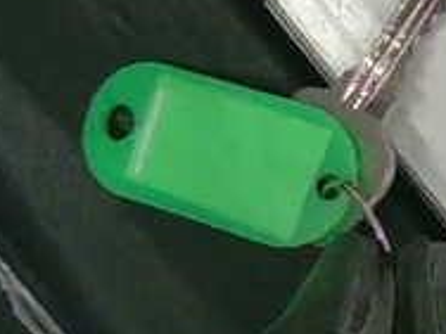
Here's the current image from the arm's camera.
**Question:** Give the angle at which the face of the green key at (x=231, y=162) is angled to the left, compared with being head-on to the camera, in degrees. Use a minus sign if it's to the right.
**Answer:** 16

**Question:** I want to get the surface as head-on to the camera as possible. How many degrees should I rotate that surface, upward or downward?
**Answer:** turn it up by 4°

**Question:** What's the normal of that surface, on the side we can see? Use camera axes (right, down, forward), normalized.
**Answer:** x=-0.28, y=0.08, z=-0.96

